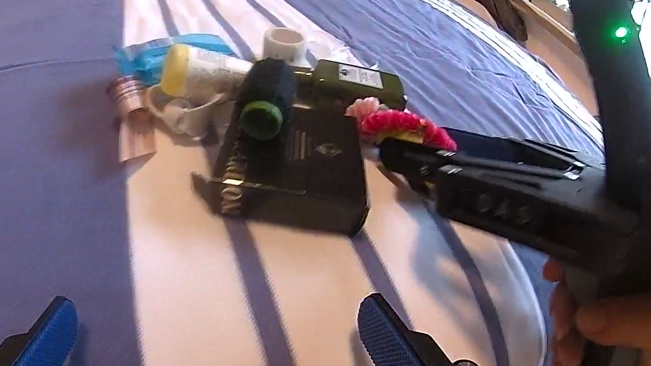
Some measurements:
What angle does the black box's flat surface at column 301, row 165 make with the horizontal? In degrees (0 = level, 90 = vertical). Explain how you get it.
Normal (right, down, forward): x=0.24, y=-0.70, z=-0.67
Up: x=0.27, y=-0.68, z=-0.68
Result: 2 deg.
